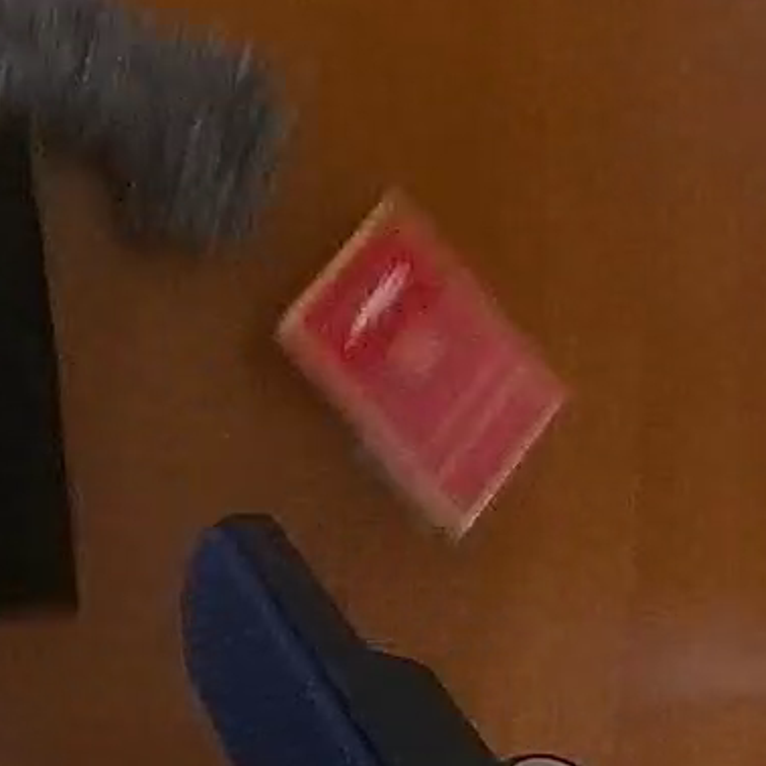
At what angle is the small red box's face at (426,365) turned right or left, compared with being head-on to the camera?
29 deg right.

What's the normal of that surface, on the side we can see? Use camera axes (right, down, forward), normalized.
[0.45, -0.06, -0.89]

